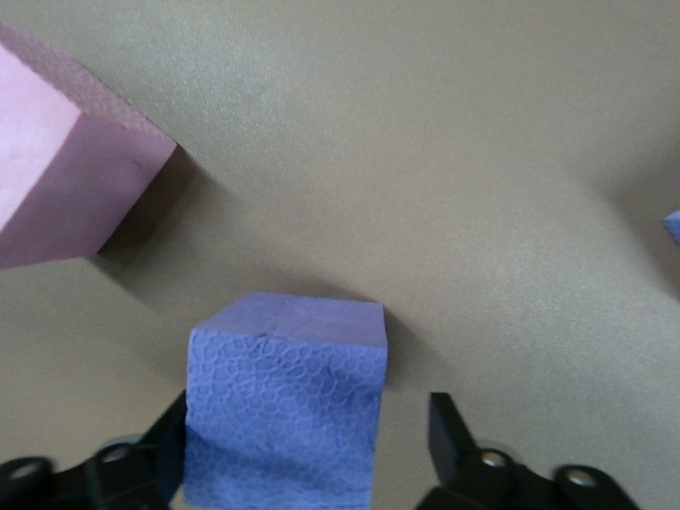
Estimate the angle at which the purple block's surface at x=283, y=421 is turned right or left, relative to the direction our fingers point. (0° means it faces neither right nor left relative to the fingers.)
3° left
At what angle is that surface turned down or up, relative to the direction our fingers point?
2° down
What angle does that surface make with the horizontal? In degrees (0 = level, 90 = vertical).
2°
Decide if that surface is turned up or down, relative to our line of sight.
down
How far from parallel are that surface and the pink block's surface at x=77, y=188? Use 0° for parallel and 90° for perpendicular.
88°
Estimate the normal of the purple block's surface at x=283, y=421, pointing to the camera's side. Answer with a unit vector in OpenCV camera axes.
(-0.05, 0.12, -0.99)
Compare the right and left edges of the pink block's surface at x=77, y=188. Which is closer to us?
left
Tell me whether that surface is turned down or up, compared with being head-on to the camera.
down
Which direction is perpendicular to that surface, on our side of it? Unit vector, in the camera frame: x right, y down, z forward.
(0.78, 0.63, -0.01)
